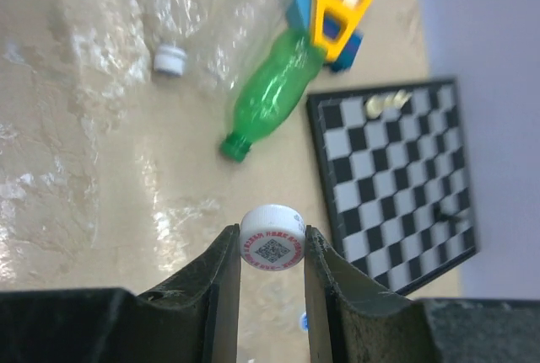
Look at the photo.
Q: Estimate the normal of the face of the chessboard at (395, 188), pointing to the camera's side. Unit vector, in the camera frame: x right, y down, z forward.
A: [0.47, -0.02, -0.88]
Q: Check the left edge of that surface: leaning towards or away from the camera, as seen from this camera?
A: Towards
